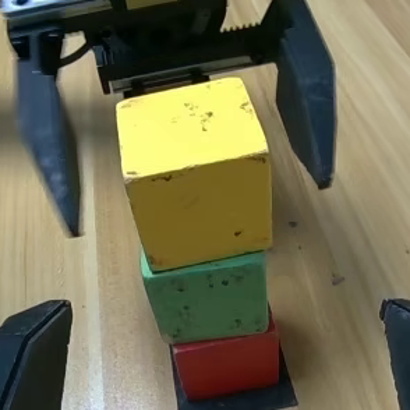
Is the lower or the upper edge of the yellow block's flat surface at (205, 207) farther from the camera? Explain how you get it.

Normal (right, down, forward): x=0.15, y=0.63, z=-0.76
Result: The lower edge

